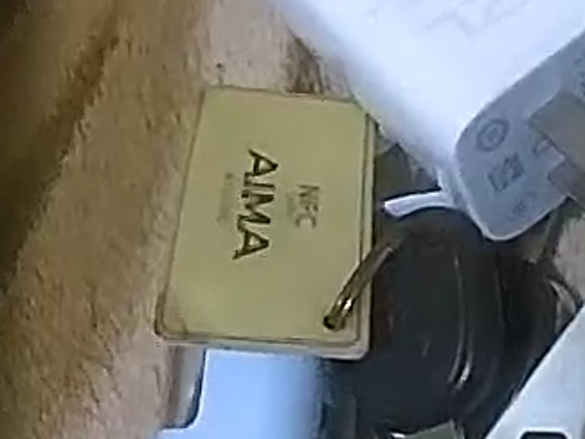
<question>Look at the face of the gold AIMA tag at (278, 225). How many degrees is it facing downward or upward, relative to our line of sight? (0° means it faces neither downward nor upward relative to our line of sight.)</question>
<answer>37 degrees upward.</answer>
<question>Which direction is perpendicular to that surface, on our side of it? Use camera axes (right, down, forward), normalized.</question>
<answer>[-0.03, -0.60, -0.80]</answer>
